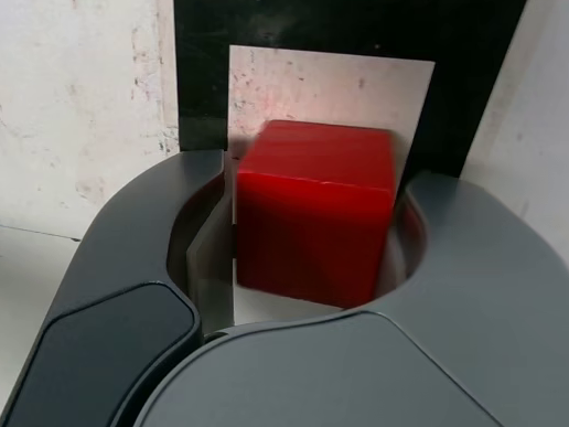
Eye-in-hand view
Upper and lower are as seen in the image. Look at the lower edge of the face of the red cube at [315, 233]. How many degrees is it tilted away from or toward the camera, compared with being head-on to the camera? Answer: away by 26 degrees
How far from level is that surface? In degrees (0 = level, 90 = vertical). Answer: 11 degrees
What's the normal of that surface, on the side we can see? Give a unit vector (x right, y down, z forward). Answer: x=-0.17, y=0.40, z=-0.90
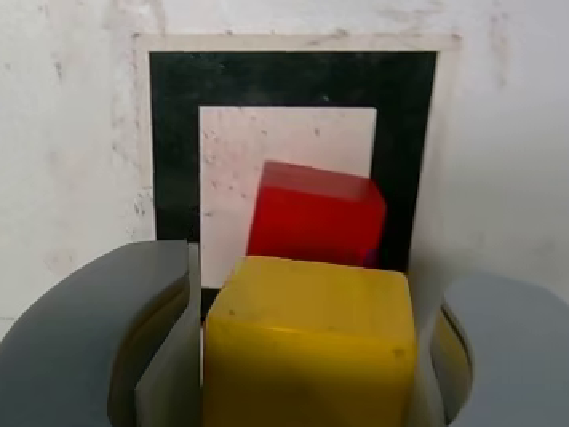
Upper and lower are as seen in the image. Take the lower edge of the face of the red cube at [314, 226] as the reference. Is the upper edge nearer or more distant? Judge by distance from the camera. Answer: nearer
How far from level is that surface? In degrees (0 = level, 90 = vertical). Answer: 1 degree
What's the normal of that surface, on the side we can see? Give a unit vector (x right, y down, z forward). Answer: x=0.00, y=0.25, z=-0.97
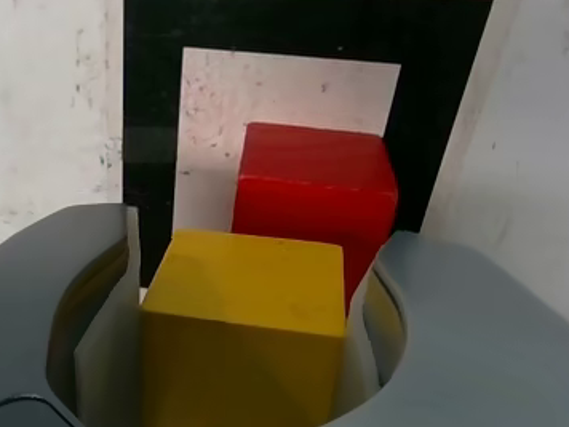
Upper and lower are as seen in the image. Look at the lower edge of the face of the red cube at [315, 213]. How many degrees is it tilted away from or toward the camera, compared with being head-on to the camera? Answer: away by 22 degrees
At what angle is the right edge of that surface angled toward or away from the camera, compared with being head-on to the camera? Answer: away by 3 degrees
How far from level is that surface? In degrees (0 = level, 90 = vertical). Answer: 5 degrees
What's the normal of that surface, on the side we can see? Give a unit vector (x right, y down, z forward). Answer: x=0.00, y=0.37, z=-0.93
